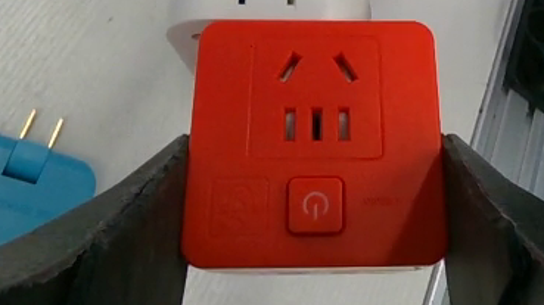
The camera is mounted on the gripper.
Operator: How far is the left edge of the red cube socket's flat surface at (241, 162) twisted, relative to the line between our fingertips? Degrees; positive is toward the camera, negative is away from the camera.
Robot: 2
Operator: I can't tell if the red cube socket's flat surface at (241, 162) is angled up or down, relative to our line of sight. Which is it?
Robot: up
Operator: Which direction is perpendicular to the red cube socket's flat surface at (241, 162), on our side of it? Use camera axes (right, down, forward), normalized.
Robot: x=-0.09, y=-0.23, z=-0.97
